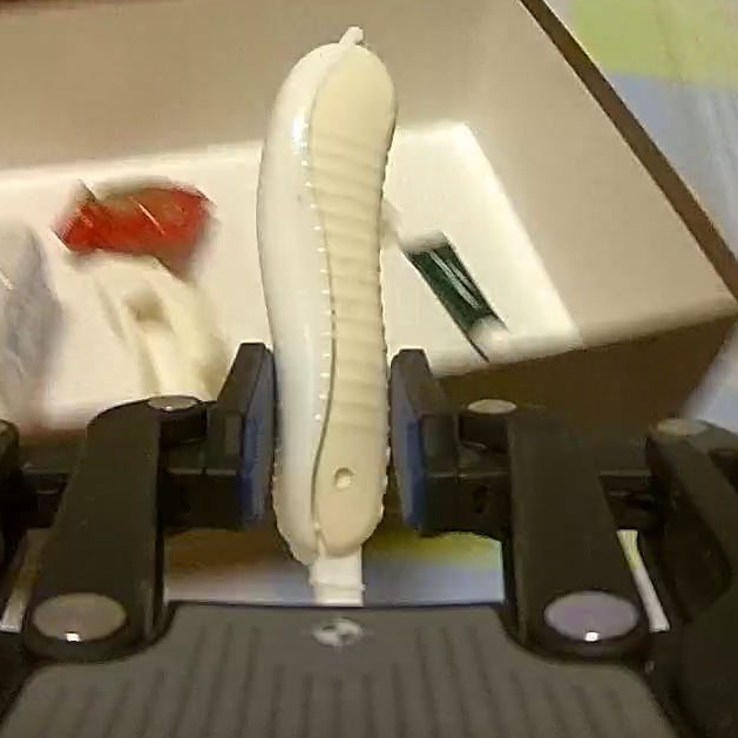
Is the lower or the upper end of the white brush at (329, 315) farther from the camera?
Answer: upper
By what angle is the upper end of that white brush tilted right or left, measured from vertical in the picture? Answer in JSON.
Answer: {"direction": "none", "degrees": 0}
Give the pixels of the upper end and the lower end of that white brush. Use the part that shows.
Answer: (331, 27) and (328, 601)
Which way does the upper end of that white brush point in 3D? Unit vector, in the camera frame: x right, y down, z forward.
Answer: [-0.02, -0.92, 0.38]
